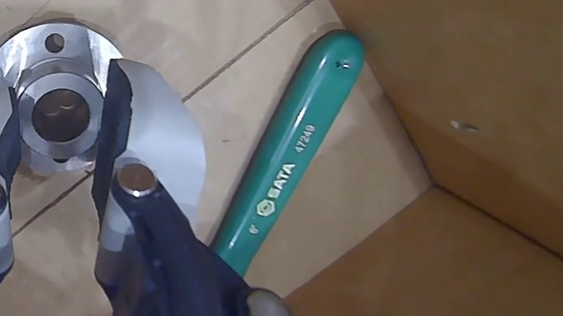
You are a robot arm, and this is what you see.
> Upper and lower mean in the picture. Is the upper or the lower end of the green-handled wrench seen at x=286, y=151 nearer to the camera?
Upper
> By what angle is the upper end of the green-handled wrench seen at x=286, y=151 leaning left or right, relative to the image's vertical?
Right by 28°
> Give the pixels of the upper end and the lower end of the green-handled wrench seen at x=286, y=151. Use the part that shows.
x=348, y=32 and x=224, y=263
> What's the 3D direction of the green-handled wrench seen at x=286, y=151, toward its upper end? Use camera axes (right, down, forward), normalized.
[0.45, -0.87, -0.18]
